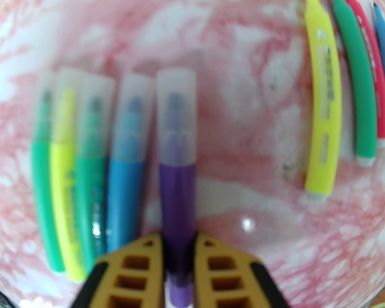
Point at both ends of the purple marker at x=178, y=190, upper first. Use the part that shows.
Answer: x=177, y=67 and x=179, y=307
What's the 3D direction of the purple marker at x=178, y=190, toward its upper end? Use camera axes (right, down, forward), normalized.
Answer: x=0.00, y=-0.99, z=-0.16
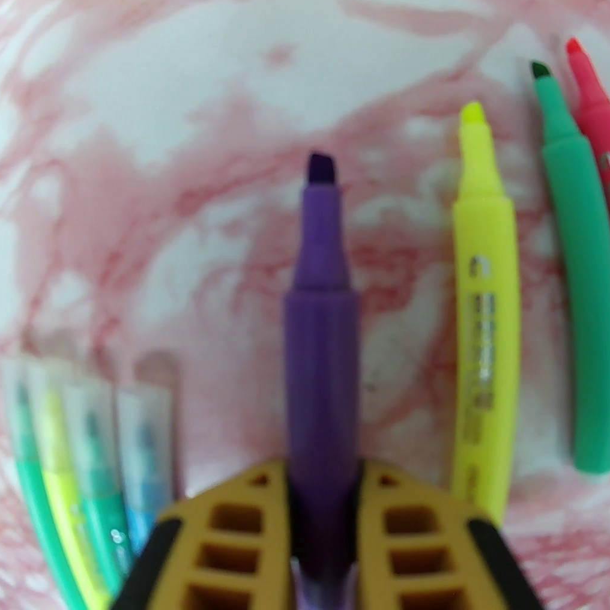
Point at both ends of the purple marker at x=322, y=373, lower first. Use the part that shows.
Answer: x=327, y=585 and x=319, y=152
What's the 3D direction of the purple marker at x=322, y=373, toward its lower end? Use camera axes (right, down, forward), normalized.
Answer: x=0.02, y=1.00, z=0.06
